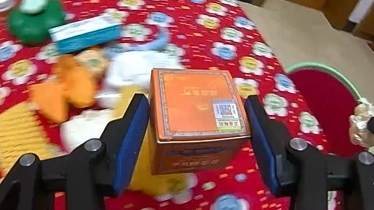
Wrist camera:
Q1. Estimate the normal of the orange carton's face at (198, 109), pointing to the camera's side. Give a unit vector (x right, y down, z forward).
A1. [0.17, -0.47, -0.87]

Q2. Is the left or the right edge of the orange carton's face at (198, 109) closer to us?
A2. left

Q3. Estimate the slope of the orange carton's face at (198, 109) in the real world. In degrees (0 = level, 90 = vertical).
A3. 7 degrees

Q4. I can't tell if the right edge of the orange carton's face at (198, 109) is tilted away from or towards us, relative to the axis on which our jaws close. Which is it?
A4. away

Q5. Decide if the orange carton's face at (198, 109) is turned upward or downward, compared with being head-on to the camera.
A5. up

